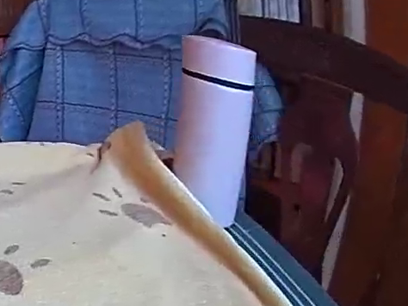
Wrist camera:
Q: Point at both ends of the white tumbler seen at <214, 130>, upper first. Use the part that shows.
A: <213, 36> and <207, 224>
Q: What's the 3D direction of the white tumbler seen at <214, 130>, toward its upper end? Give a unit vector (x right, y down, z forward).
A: x=0.12, y=-0.96, z=-0.26
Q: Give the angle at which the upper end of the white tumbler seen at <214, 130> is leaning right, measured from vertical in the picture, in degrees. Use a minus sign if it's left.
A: 2
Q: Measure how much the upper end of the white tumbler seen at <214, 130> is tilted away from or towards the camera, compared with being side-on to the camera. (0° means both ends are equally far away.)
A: Towards by 13 deg.
